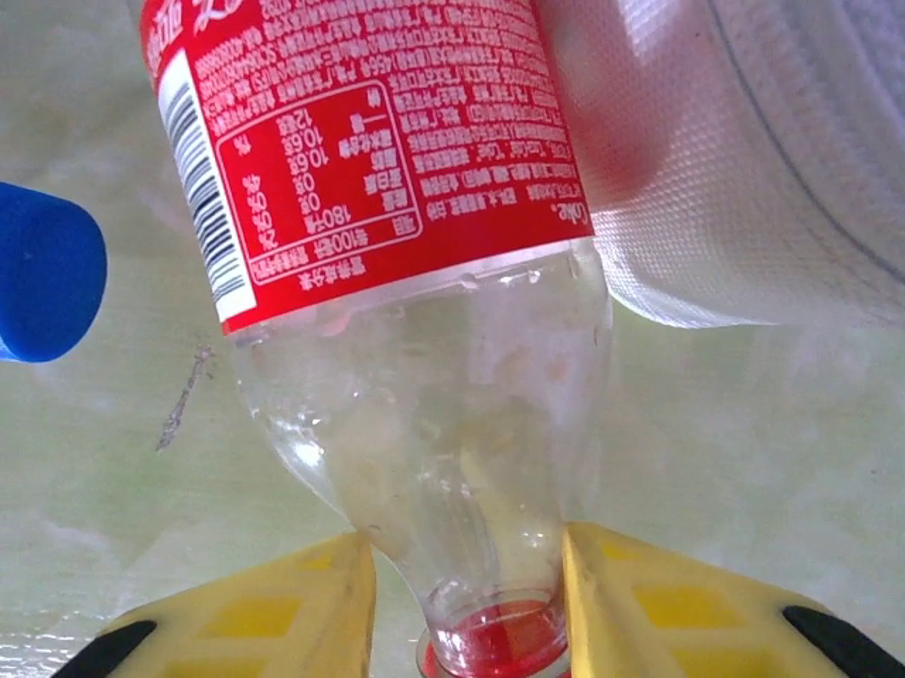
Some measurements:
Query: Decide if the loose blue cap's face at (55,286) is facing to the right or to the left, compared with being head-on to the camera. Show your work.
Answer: Normal (right, down, forward): (0.97, 0.25, -0.09)
Result: To the right
